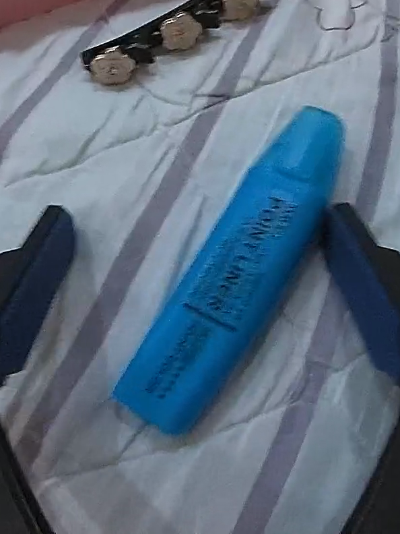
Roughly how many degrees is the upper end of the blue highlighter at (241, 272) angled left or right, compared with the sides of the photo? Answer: Right by 30 degrees.
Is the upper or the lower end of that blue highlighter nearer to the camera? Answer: The lower end.
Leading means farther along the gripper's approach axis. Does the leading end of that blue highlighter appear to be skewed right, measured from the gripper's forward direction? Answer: Yes.
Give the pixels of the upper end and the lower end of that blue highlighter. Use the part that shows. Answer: (325, 110) and (144, 423)
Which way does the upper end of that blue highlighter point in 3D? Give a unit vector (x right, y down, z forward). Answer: [0.51, -0.84, 0.21]
